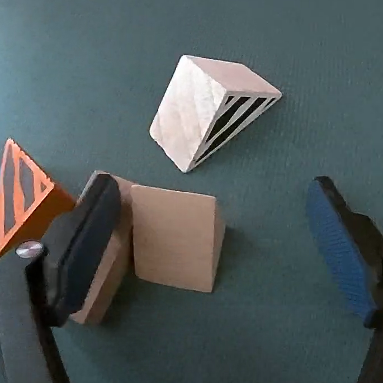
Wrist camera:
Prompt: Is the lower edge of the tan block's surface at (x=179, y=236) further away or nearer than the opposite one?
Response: further away

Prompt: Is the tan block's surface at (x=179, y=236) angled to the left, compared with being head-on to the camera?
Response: yes

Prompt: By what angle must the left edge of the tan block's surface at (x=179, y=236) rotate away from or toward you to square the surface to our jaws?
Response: turn it 16° toward me

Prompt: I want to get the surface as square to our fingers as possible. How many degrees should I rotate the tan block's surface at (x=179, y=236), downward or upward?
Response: turn it 11° downward

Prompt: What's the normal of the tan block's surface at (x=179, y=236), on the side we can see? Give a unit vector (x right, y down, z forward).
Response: x=-0.32, y=0.33, z=-0.89

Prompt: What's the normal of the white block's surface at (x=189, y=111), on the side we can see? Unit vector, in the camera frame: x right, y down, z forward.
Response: x=-0.70, y=0.19, z=-0.69

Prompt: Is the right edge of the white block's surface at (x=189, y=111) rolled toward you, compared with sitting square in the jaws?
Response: yes

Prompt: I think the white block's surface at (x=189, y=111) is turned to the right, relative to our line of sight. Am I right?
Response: no

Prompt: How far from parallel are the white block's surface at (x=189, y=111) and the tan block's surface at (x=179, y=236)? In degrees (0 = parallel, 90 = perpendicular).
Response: 26°

